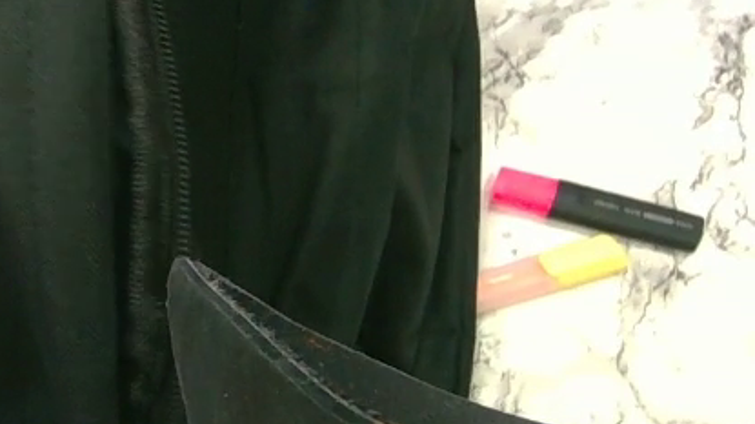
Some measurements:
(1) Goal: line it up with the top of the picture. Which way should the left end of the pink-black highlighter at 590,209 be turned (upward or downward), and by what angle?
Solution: turn it down by 14°
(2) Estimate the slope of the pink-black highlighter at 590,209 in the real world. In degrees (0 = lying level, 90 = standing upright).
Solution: 0°
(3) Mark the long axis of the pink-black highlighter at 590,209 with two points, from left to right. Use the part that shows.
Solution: 492,185 and 702,236
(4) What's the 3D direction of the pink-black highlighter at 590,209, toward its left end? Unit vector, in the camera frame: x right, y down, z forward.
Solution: x=-0.95, y=-0.29, z=0.10
